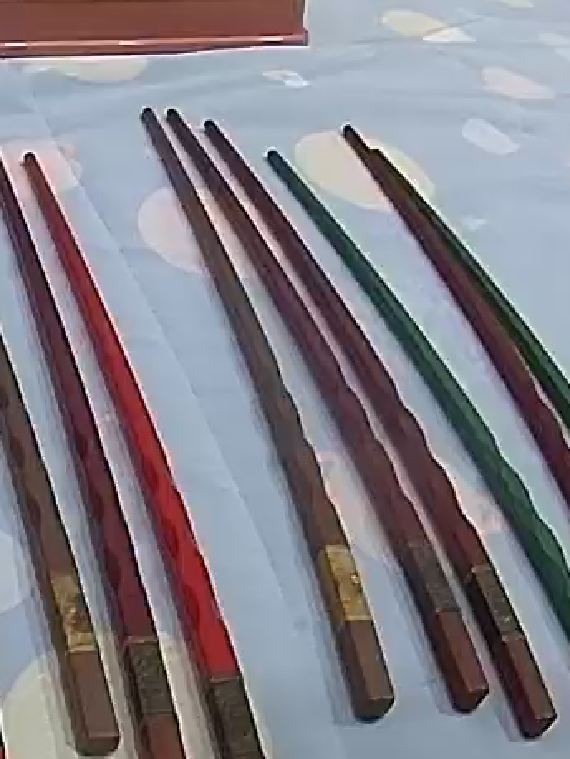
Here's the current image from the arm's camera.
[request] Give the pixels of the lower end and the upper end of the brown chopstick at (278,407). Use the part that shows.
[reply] (376,718) and (145,110)
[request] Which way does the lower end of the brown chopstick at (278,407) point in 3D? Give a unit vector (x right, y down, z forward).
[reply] [0.27, 0.66, -0.70]
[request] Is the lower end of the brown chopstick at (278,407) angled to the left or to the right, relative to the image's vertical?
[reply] right
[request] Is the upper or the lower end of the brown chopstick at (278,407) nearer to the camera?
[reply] lower
